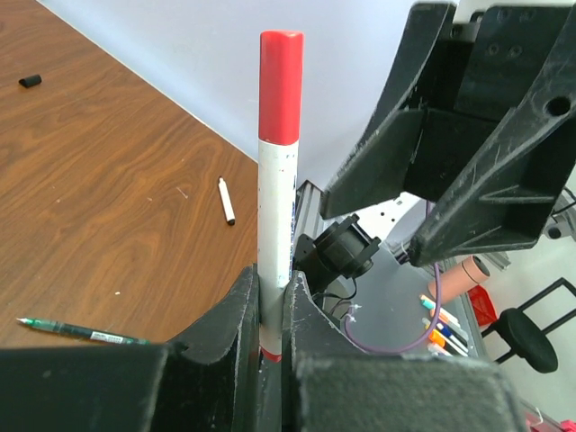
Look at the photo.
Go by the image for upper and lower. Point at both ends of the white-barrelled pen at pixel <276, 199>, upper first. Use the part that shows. <283, 30> and <270, 360>
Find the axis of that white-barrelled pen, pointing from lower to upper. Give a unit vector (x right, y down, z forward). x=0.05, y=-0.91, z=-0.40
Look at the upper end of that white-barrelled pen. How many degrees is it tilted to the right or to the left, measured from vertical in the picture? 2° right.
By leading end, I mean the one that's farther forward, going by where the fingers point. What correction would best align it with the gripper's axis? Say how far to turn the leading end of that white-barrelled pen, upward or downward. Turn it 66° down.
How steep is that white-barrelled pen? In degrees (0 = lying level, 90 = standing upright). 54°.
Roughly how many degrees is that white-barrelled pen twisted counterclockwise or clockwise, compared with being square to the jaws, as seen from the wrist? 3° CW.
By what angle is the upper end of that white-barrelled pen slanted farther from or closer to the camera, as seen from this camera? 26° closer.
